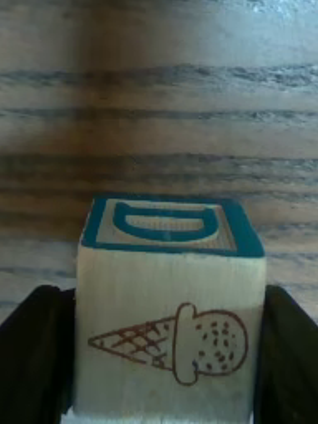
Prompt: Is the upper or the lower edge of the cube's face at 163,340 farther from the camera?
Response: Lower.

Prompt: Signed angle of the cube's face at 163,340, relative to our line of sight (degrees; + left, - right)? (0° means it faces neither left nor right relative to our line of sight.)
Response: -2

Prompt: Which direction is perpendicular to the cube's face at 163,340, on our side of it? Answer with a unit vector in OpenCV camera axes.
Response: (0.03, 0.18, -0.98)

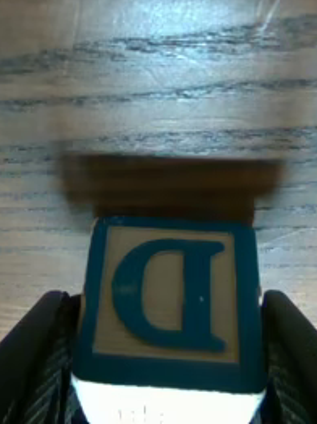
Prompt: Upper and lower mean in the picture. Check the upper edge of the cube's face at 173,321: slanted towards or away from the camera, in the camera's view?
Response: Away.

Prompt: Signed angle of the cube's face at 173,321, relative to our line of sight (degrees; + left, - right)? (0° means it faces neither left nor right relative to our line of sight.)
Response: -2

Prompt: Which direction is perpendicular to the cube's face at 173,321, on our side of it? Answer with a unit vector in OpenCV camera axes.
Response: (0.01, -0.45, -0.89)

